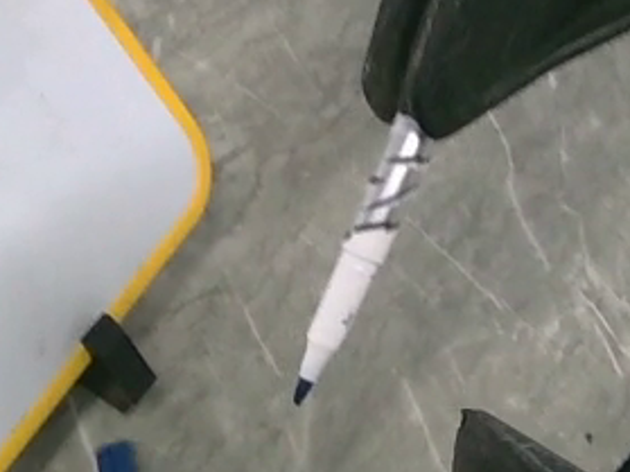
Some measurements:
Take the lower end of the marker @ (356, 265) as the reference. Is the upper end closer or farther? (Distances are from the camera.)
closer
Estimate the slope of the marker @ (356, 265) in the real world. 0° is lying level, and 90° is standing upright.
44 degrees
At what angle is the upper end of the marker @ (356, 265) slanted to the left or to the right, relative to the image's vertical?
right by 24 degrees
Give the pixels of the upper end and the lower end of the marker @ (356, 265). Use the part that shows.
(419, 121) and (296, 403)
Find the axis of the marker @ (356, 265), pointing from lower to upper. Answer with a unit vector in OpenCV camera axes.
x=0.38, y=-0.91, z=-0.19
